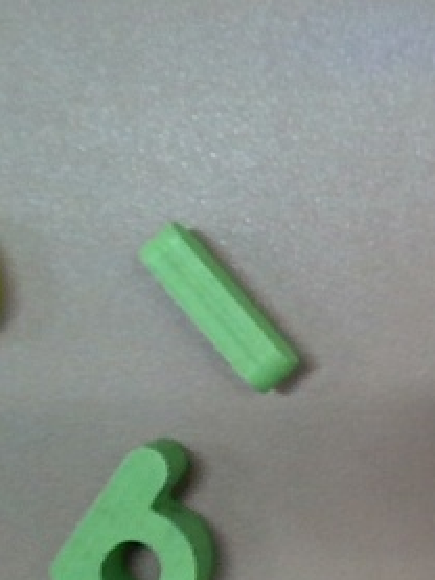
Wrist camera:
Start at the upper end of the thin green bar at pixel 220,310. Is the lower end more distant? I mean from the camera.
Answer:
No
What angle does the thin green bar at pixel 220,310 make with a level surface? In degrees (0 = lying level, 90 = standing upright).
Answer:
0 degrees
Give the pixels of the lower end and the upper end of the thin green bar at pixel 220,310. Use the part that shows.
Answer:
283,380 and 154,235
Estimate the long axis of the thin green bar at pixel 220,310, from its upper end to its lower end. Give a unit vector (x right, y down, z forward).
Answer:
[0.62, 0.74, -0.26]
